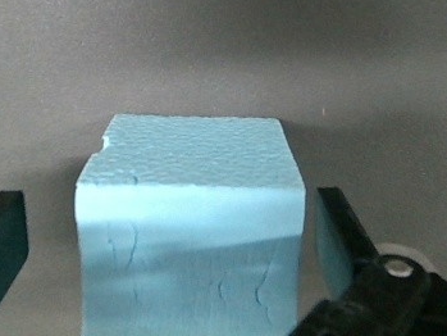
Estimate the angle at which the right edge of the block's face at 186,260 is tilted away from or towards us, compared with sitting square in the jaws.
Towards by 1 degree
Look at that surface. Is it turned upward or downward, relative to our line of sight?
Down
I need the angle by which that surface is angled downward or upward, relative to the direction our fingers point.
Down by 3 degrees
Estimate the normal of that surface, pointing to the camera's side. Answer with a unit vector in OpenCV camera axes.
[0.02, 0.39, -0.92]
